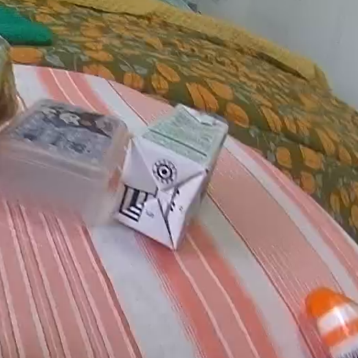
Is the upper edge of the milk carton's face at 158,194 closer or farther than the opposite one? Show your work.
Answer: Normal (right, down, forward): x=-0.20, y=0.32, z=-0.93
Result: Closer.
